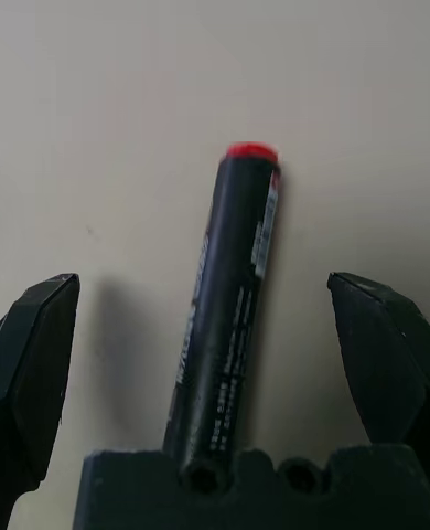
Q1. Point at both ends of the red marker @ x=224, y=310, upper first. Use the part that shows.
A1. x=254, y=142 and x=192, y=487

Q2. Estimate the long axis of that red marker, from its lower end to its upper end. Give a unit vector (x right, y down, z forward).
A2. (0.18, -0.96, 0.22)

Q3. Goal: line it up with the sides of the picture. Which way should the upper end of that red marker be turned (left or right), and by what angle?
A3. turn it 10° left

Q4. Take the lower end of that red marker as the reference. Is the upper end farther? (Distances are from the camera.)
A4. yes

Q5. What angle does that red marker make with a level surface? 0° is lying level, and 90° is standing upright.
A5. 1°

